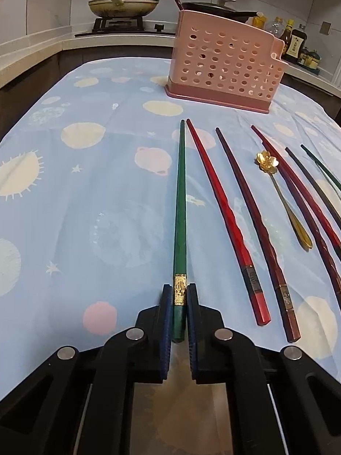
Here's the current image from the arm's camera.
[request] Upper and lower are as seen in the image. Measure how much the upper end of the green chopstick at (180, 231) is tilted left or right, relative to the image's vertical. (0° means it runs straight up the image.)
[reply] Right by 1°.
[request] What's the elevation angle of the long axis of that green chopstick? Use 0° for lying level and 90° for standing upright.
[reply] 1°.
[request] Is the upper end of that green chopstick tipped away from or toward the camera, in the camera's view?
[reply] Away.
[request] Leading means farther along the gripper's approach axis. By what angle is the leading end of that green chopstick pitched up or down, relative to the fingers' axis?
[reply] Up by 38°.
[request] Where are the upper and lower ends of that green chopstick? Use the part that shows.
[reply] (182, 120) and (179, 342)
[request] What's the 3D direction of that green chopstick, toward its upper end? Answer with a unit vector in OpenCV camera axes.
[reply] x=0.04, y=-0.79, z=0.61
